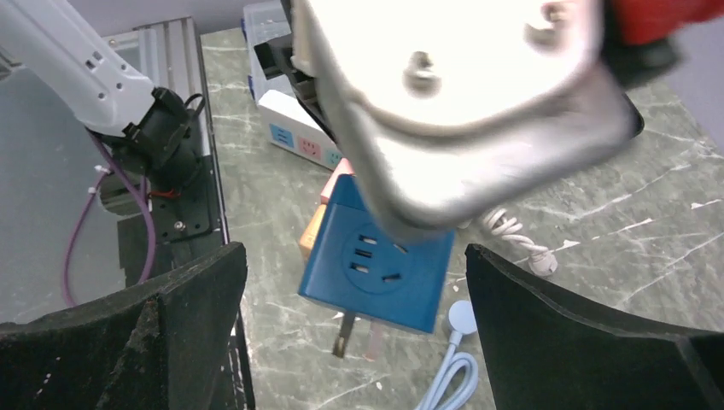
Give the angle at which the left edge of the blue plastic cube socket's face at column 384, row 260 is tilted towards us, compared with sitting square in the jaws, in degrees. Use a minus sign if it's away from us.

0

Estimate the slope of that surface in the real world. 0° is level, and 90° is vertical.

5 degrees

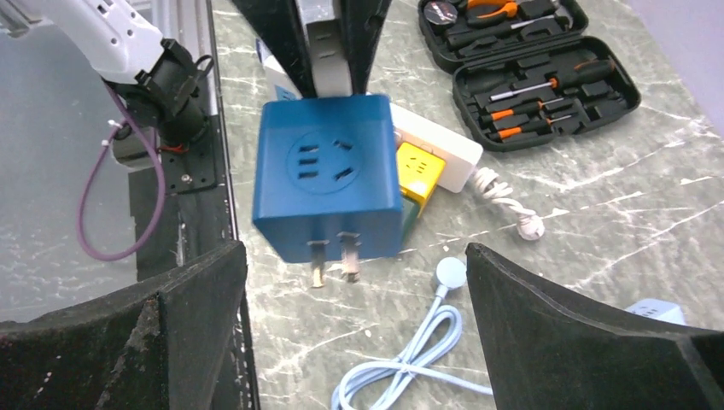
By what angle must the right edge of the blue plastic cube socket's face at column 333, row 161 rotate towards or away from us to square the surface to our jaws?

Turn it 3 degrees away from us

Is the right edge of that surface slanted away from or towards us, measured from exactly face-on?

Towards

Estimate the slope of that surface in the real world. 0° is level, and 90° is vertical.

6 degrees

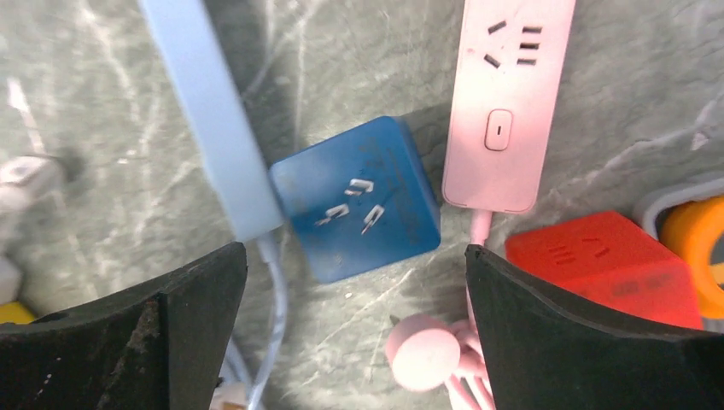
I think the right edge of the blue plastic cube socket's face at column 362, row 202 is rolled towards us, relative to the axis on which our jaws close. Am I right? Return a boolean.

True

